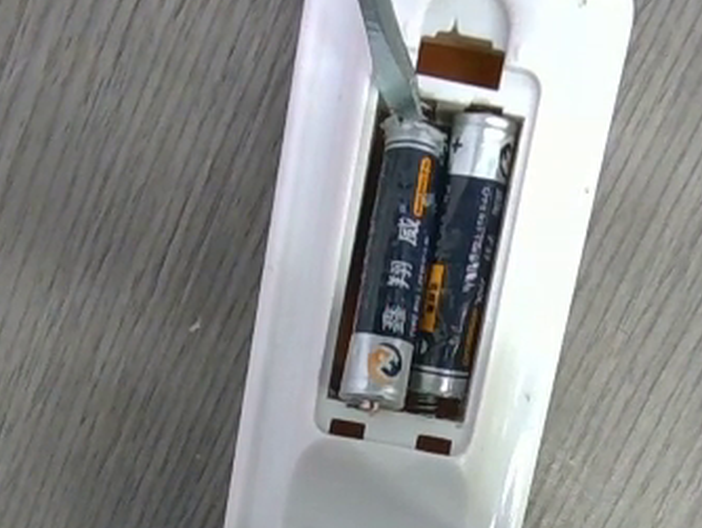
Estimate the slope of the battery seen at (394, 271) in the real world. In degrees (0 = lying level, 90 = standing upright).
3 degrees
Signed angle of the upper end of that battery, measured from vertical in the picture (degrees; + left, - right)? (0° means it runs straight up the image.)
-8
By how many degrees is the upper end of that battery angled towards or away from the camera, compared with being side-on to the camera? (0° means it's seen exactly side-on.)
away by 8 degrees
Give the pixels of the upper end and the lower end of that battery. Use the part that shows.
(416, 120) and (374, 410)
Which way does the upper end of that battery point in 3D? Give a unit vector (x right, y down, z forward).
x=0.14, y=-0.98, z=0.13
